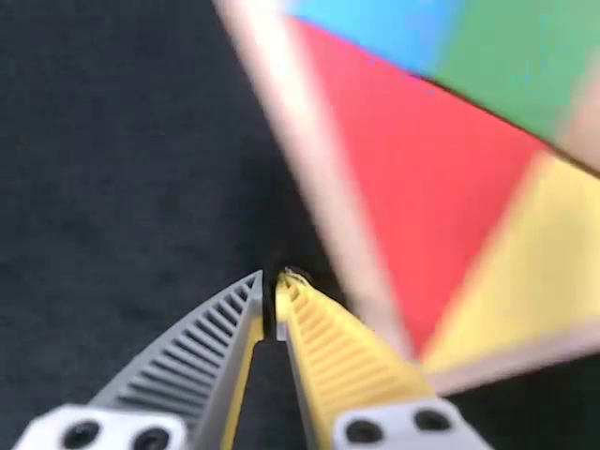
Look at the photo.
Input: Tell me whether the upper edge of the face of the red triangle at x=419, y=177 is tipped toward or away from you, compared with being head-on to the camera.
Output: Toward.
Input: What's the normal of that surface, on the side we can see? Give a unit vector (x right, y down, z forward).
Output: [0.02, 0.33, -0.94]
